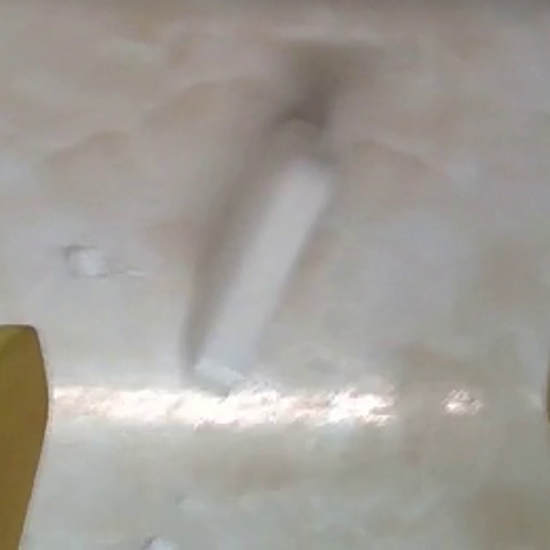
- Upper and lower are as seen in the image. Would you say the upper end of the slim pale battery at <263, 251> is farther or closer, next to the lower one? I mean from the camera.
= Closer
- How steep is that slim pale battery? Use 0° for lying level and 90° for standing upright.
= 0°
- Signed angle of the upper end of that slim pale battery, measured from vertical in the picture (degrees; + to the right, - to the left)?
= 22
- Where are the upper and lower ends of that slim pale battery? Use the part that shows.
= <313, 125> and <210, 386>
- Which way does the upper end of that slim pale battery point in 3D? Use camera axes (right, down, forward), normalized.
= (0.36, -0.88, -0.31)
